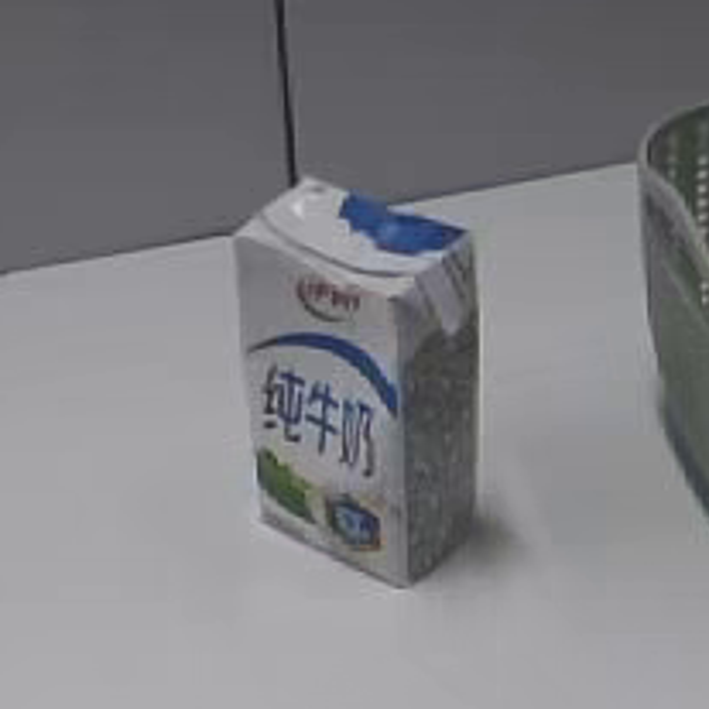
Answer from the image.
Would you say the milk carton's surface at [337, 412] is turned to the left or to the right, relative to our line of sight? Left
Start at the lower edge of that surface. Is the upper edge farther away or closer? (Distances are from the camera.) Closer
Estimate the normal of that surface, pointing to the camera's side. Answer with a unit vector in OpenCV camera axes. (-0.62, 0.48, -0.62)
